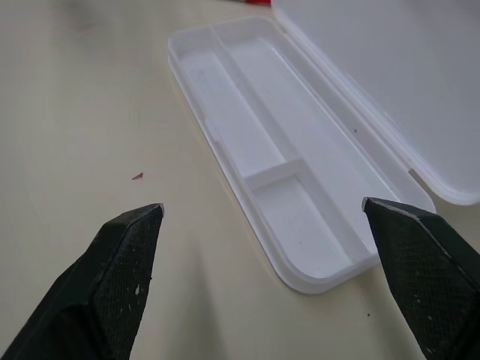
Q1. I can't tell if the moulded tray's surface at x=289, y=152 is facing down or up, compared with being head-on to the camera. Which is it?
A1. up

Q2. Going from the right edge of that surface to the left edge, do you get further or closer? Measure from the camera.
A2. closer

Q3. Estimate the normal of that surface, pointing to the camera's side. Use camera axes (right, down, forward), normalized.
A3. x=0.09, y=-0.55, z=-0.83

